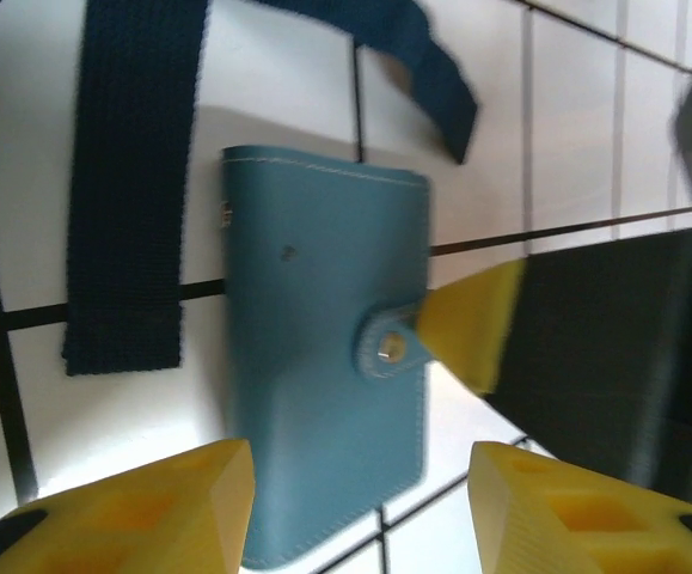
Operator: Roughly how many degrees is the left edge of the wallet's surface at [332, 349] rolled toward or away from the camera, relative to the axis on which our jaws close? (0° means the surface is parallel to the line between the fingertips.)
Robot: Toward the camera by 42°
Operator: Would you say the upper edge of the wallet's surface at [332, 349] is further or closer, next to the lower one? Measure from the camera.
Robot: Closer
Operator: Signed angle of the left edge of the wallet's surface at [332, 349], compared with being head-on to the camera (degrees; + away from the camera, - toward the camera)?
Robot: -40
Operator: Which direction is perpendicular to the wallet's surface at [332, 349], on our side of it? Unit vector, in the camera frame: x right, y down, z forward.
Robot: x=0.65, y=0.08, z=-0.75
